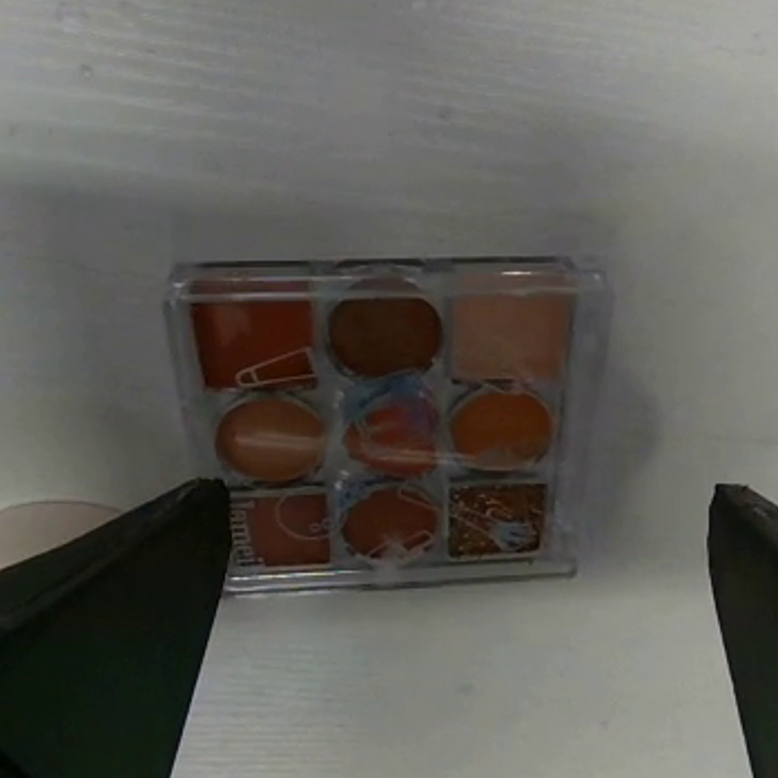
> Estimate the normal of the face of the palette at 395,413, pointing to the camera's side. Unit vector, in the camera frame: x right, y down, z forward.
x=0.07, y=0.54, z=-0.84
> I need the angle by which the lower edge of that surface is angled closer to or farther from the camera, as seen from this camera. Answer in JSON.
{"direction": "farther", "degrees": 34}
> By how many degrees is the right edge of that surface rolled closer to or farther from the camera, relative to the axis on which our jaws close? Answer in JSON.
{"direction": "farther", "degrees": 10}
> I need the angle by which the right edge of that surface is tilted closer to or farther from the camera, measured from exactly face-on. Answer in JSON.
{"direction": "farther", "degrees": 5}
